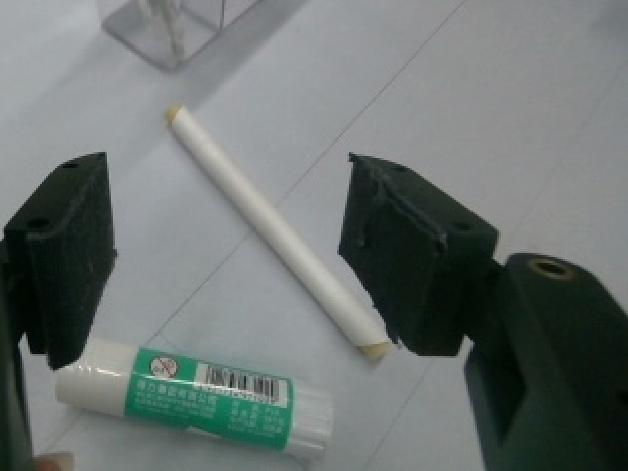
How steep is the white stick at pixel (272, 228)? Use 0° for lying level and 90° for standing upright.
1 deg
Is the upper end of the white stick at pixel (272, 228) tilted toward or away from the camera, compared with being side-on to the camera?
away from the camera
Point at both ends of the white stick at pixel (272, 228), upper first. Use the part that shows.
(167, 109) and (384, 356)
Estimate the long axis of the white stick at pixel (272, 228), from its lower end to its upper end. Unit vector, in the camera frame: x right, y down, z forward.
(-0.66, -0.74, 0.16)
